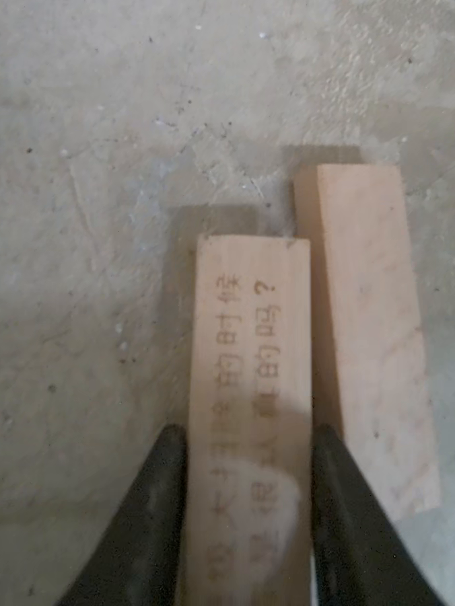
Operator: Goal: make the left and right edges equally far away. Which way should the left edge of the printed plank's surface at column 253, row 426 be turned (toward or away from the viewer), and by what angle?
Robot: Turn it 6° away from the viewer
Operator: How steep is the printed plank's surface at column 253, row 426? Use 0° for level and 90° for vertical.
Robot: 15°
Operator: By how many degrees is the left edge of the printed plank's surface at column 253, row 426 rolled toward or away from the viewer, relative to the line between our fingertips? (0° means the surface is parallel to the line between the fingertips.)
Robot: 5° toward
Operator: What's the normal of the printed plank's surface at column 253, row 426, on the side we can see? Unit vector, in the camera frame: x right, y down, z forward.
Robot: x=0.06, y=-0.11, z=-0.99
